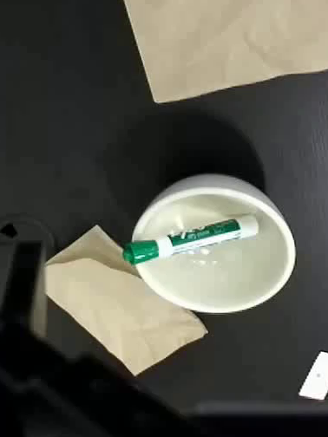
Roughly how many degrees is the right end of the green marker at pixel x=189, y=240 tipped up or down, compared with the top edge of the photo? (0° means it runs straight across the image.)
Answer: up by 14 deg
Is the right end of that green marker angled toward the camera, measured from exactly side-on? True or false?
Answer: false
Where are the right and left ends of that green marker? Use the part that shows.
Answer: x=257, y=223 and x=123, y=256
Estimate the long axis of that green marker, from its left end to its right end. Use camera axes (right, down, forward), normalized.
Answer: x=0.91, y=-0.22, z=0.35
